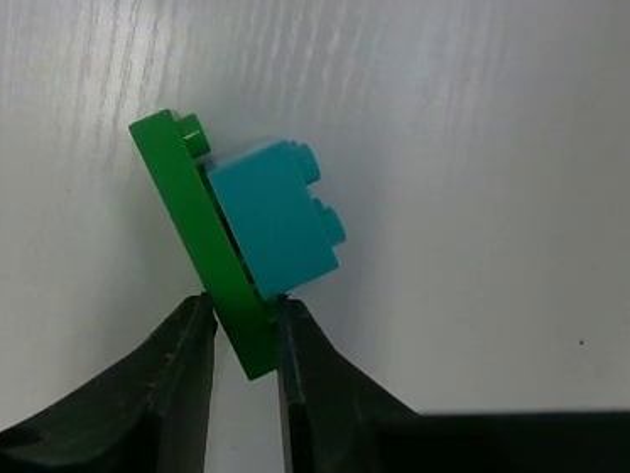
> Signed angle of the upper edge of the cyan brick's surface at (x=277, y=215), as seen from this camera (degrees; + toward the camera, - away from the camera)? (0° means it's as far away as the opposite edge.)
6
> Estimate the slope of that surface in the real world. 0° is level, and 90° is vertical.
4 deg
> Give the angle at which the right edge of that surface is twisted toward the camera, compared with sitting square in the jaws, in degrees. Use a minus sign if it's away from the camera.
-3
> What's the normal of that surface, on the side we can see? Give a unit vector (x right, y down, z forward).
(0.12, 0.14, -0.98)
